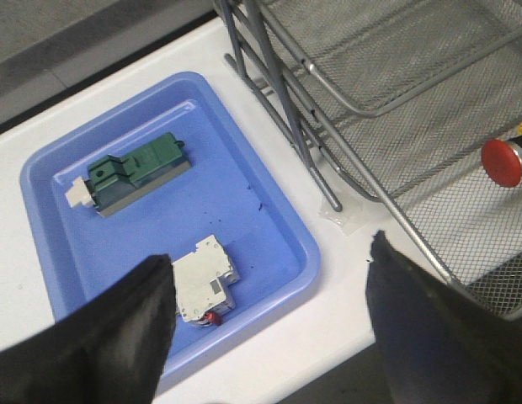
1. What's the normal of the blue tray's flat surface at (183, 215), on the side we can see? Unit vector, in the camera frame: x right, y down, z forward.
(-0.22, -0.42, -0.88)
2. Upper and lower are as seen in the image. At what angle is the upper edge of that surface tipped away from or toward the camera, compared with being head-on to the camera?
25 degrees away.
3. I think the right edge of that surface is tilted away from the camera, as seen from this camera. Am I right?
No.
